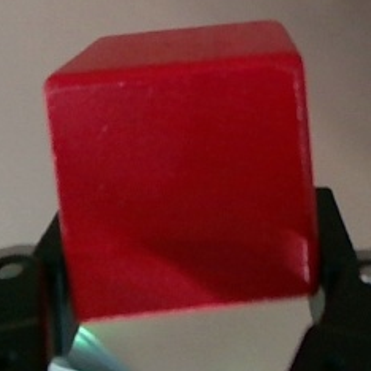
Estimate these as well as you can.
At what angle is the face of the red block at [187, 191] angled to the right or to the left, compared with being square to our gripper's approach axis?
2 degrees to the left
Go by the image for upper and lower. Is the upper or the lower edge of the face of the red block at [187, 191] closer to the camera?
the upper edge
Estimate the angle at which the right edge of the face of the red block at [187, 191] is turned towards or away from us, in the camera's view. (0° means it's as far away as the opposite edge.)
7 degrees towards us
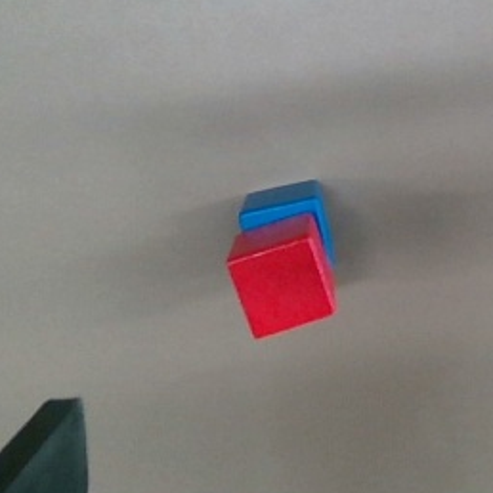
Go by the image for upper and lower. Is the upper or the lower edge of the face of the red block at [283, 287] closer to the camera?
the upper edge
